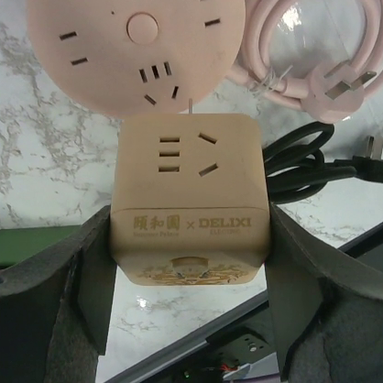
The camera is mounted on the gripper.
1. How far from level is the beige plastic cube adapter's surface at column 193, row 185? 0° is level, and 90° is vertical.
70°.
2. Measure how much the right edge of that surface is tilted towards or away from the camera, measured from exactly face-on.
1° towards.
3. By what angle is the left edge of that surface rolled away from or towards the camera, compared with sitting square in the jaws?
0°.
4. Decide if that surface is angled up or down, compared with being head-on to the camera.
Up.
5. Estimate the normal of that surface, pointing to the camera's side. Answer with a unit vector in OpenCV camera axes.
[-0.02, -0.43, -0.90]
